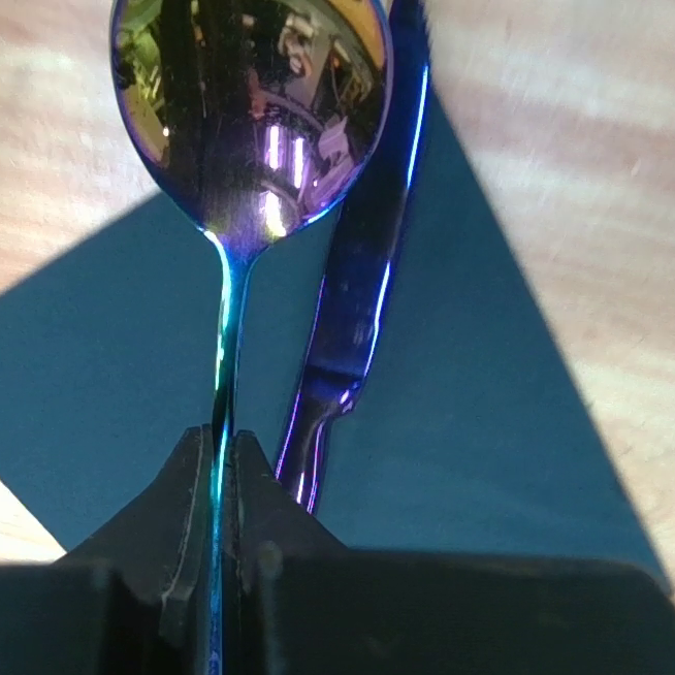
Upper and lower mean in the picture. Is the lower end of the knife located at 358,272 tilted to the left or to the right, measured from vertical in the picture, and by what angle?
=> Left by 16 degrees
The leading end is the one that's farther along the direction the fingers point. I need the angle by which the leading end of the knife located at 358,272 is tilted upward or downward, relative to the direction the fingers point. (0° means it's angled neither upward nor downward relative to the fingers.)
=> Up by 73 degrees
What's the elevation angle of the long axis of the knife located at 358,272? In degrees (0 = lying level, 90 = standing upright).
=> 0 degrees
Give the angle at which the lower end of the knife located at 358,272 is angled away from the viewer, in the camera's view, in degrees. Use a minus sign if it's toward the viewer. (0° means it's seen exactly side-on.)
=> 26
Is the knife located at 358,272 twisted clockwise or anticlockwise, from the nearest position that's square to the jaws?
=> Clockwise
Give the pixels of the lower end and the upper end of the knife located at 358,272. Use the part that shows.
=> 290,507 and 435,3
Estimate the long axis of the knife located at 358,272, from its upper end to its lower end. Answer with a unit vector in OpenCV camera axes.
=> x=-0.24, y=0.85, z=0.48
